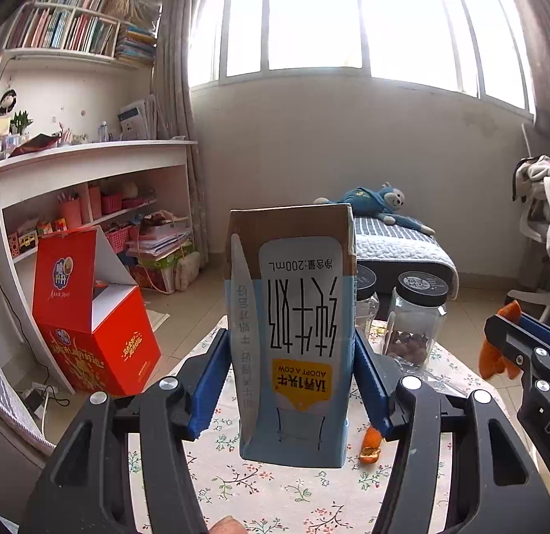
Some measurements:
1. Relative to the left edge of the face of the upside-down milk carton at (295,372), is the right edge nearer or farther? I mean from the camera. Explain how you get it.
Normal (right, down, forward): [-0.28, -0.08, -0.96]
Result: Nearer
